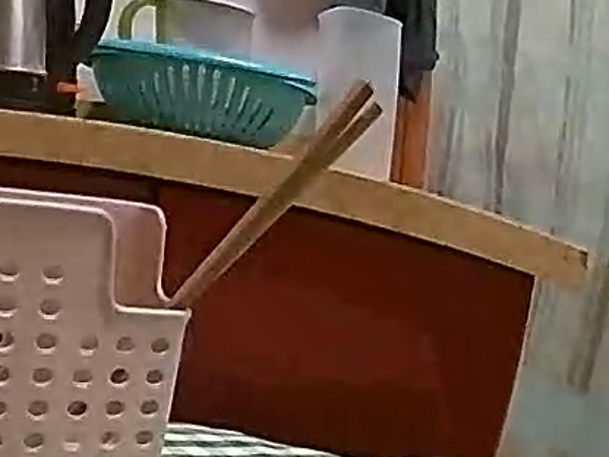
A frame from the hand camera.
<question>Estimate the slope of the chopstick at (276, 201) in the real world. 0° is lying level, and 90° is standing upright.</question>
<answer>55 degrees.</answer>
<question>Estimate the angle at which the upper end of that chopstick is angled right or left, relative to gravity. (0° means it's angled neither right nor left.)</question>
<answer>Right by 35 degrees.</answer>
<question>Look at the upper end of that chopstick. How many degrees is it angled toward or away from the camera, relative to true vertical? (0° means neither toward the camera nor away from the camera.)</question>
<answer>0 degrees.</answer>
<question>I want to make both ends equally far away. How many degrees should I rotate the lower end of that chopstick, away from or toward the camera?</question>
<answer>Turn it toward the camera by 1 degree.</answer>
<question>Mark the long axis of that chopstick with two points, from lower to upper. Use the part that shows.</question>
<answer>(173, 309) and (374, 93)</answer>
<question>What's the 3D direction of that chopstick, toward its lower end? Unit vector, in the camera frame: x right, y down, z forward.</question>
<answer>[-0.71, 0.70, 0.01]</answer>
